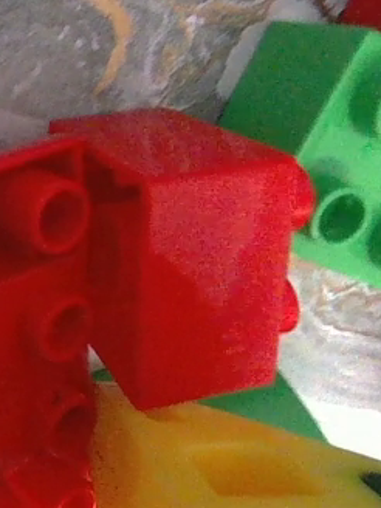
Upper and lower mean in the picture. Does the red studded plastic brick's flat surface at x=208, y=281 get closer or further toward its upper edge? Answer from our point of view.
closer
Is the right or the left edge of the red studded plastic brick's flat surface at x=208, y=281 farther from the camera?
the right edge
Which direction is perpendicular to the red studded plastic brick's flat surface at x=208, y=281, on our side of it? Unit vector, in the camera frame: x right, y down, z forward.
(0.50, 0.36, -0.79)
